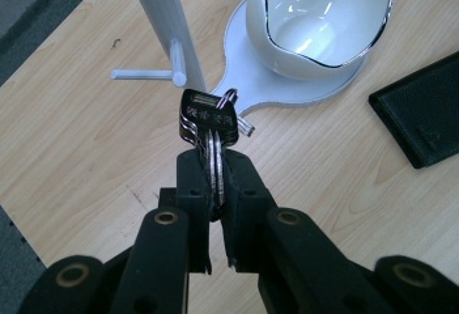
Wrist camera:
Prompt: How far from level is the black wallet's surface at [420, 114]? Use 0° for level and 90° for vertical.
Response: 1 deg.

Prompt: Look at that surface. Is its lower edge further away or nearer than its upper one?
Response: Nearer.

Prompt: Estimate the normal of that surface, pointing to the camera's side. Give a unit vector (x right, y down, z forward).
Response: [-0.03, -0.17, -0.99]

